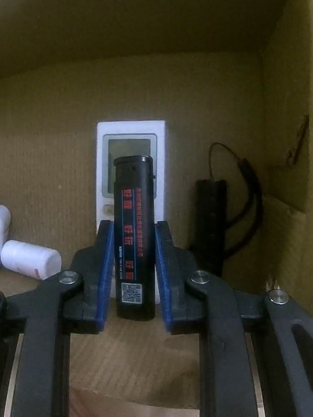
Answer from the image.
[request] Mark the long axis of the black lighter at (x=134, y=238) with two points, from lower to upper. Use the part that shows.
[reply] (x=136, y=320) and (x=132, y=156)
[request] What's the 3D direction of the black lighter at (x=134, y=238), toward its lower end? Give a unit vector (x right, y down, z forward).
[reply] x=0.03, y=1.00, z=-0.06
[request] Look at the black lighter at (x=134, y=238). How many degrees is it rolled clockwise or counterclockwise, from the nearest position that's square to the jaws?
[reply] CCW by 2 degrees
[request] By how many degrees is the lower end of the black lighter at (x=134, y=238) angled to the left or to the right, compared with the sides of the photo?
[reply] right by 1 degree
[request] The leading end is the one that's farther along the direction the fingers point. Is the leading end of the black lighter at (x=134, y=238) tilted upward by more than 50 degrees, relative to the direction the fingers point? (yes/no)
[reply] yes
